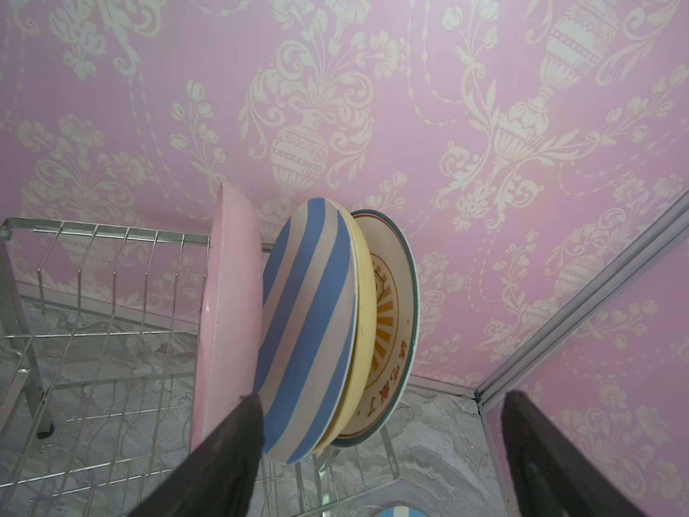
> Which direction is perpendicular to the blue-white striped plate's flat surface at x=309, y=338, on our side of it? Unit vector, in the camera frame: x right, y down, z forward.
(-0.84, -0.20, -0.51)
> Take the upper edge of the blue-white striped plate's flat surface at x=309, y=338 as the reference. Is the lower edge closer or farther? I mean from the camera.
closer
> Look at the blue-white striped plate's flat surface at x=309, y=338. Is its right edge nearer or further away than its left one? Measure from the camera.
nearer
